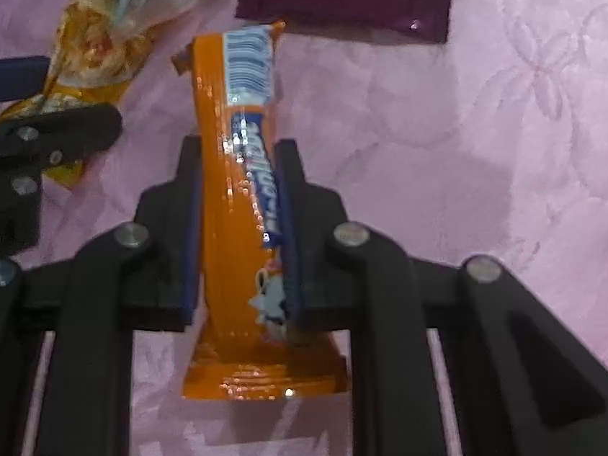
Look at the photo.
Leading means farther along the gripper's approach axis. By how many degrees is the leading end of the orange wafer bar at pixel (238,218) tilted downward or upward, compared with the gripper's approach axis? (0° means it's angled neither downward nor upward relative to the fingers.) 43 degrees up
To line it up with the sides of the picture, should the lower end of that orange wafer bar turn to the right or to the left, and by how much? turn it 4 degrees left
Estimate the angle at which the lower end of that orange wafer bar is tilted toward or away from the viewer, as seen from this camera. 11 degrees toward
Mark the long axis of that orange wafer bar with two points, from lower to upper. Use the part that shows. (251,404) and (226,27)
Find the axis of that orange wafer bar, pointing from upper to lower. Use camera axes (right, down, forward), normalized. x=0.11, y=0.99, z=-0.12
